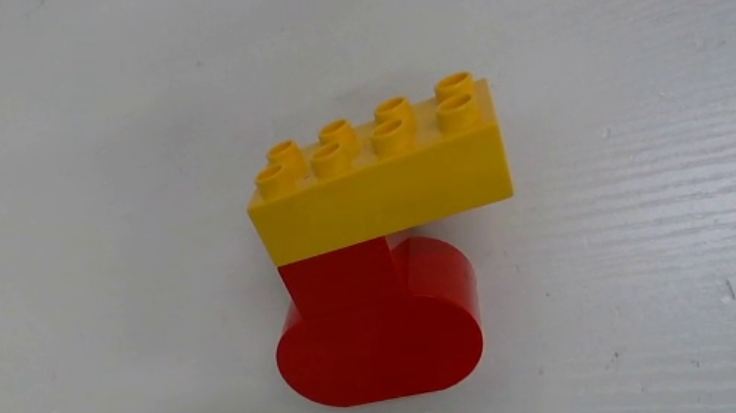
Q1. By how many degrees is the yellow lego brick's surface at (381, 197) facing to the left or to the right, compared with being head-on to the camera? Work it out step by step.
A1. Normal (right, down, forward): x=-0.09, y=0.40, z=-0.91
Result: 4° left

